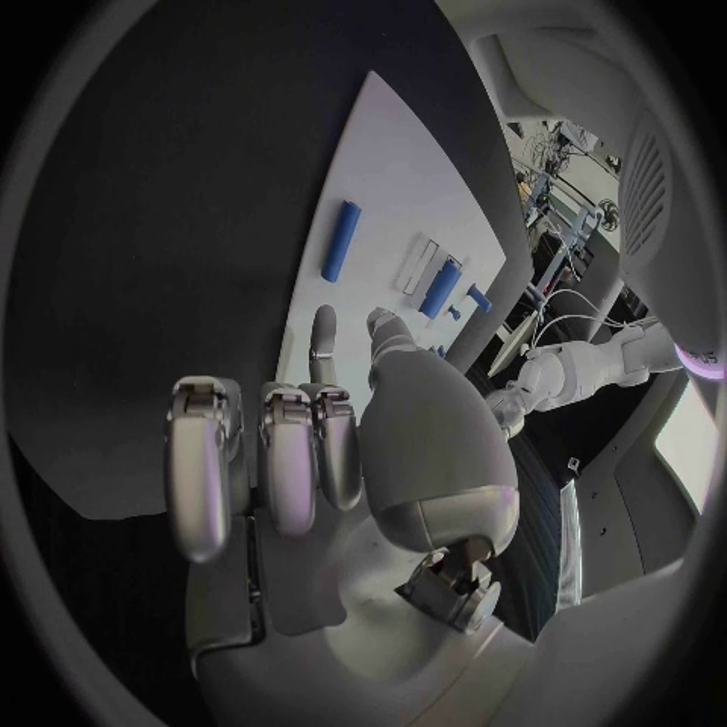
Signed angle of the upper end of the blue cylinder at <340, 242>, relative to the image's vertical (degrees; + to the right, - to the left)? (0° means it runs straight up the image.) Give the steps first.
Ends: upper <353, 203>; lower <328, 281>
Result: 18
